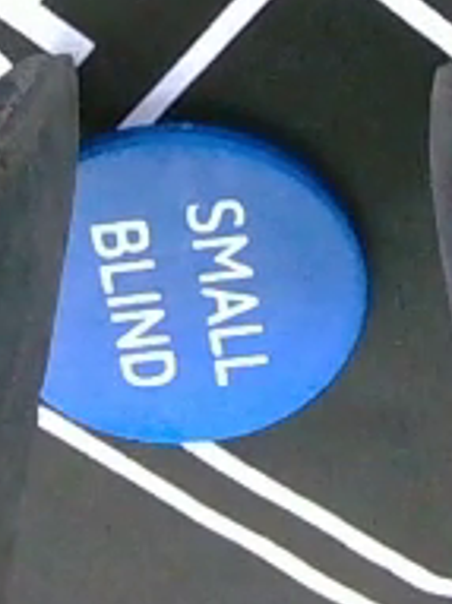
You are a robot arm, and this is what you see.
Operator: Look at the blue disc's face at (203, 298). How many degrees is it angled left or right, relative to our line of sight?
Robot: 1 degree left
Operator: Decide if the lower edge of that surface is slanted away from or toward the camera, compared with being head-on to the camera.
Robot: Away
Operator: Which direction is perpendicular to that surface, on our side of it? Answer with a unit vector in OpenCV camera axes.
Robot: [0.00, 0.56, -0.83]
